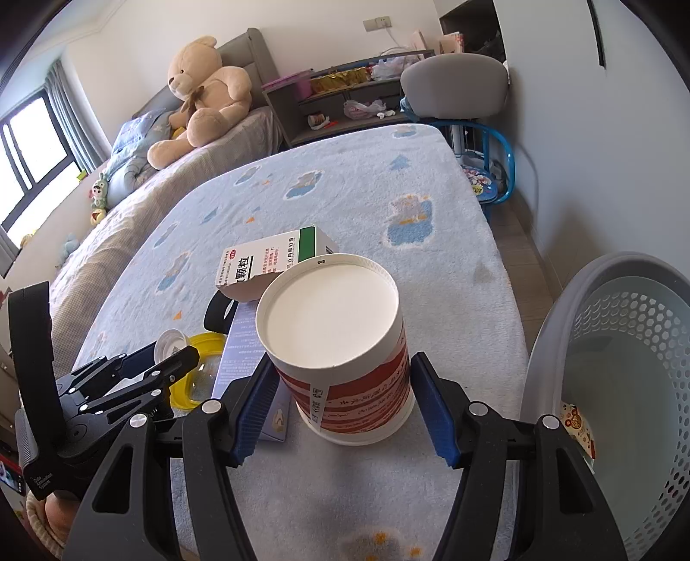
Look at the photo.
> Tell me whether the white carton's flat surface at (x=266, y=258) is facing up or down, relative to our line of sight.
Up.
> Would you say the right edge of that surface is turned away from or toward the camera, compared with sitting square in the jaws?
Toward the camera.
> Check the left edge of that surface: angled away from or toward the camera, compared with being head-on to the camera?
Away from the camera.
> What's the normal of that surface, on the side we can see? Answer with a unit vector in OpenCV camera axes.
x=-0.21, y=-0.55, z=-0.80
